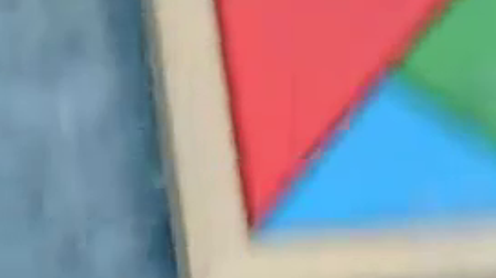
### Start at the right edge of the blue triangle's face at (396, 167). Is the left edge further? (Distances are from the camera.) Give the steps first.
Normal (right, down, forward): [0.30, -0.31, -0.90]
Result: no

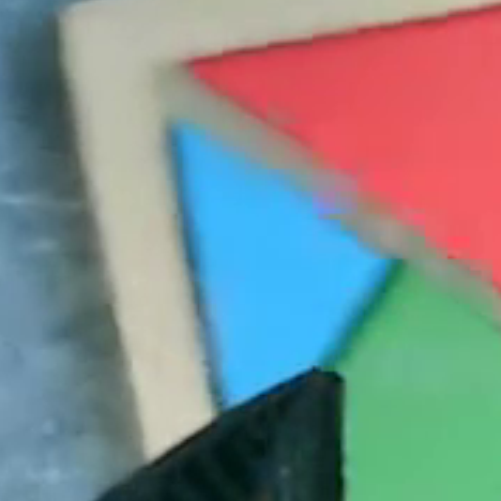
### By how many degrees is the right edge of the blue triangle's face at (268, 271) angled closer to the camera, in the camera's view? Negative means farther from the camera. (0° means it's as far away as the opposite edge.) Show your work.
Normal (right, down, forward): [0.11, 0.18, -0.98]
Result: -7

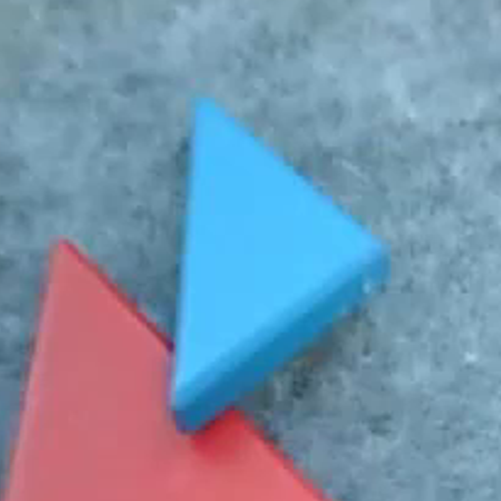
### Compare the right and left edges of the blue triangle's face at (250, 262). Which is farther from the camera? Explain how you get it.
Normal (right, down, forward): [-0.23, -0.54, -0.81]
Result: left

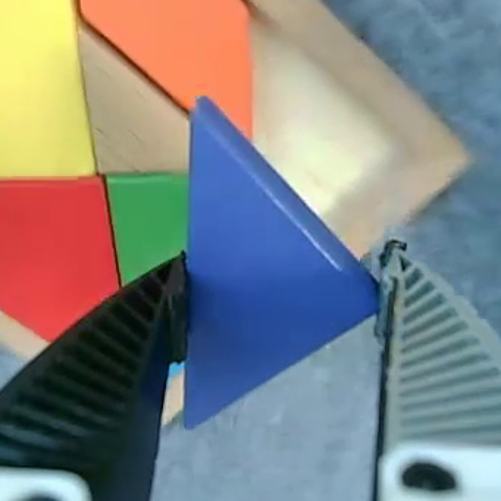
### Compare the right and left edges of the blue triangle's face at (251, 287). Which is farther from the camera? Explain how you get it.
Normal (right, down, forward): [-0.22, 0.43, -0.88]
Result: left

